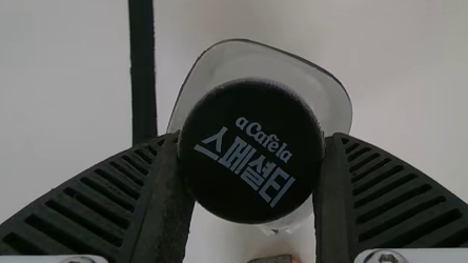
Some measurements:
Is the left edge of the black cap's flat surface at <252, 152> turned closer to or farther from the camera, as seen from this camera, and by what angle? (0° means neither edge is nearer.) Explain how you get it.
Normal (right, down, forward): [-0.12, 0.15, -0.98]
Result: farther from the camera by 5°
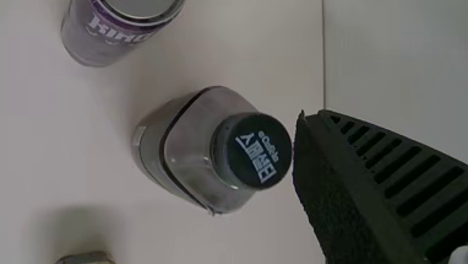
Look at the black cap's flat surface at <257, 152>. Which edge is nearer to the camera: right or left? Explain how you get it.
Normal (right, down, forward): [0.39, 0.01, -0.92]
Result: the left edge
